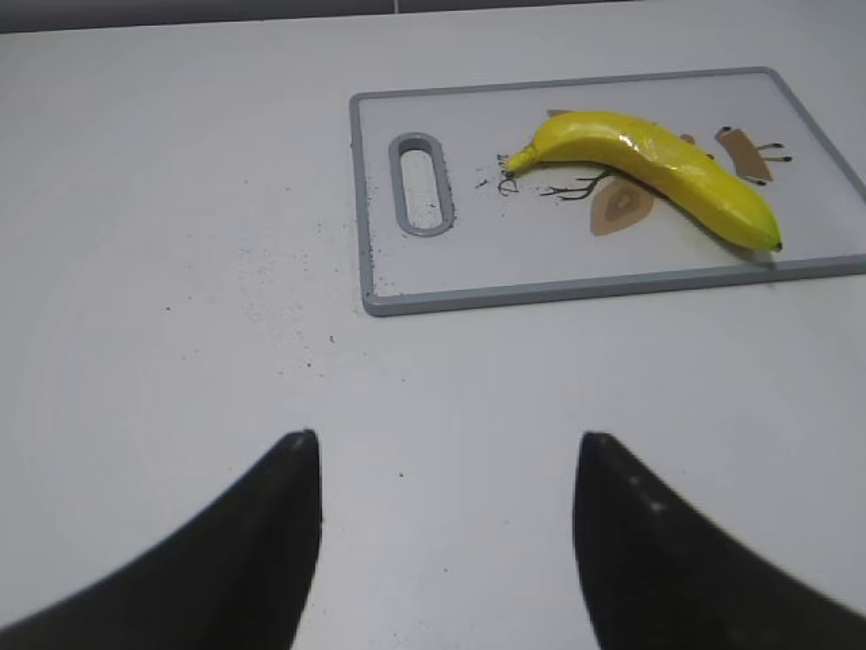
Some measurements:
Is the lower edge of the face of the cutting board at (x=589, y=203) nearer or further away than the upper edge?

Nearer

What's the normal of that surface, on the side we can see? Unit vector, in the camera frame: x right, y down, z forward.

[-0.03, -0.60, -0.80]

